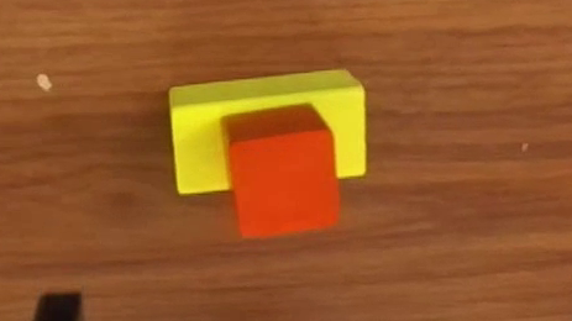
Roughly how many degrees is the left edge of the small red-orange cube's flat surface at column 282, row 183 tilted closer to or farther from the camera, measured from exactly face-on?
closer by 5 degrees

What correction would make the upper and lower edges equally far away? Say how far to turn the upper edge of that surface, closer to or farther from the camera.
turn it farther from the camera by 13 degrees

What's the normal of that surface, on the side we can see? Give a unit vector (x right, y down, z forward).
x=0.09, y=0.21, z=-0.97

